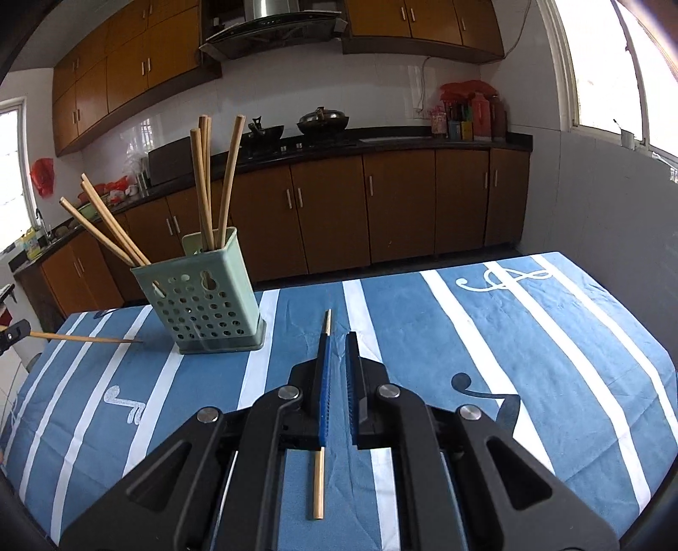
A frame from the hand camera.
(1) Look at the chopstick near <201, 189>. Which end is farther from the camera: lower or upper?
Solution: Lower
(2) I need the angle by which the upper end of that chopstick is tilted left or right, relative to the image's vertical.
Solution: 7° left
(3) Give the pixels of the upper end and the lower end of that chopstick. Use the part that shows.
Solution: <196, 128> and <210, 250>
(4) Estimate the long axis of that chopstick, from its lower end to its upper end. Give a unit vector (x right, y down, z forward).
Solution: (0.21, -0.63, -0.75)
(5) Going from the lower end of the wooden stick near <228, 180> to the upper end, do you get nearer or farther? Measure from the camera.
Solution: Nearer
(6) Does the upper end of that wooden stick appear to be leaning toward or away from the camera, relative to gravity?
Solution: Toward
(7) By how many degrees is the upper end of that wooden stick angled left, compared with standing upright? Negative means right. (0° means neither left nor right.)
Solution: -20
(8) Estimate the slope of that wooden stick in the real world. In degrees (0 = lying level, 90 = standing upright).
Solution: 66°
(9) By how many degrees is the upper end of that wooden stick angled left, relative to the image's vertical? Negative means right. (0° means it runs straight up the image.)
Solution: -9
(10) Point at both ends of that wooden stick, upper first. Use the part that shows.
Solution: <241, 114> and <220, 248>
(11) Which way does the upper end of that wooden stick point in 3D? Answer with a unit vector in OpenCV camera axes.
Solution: (0.31, -0.78, -0.55)
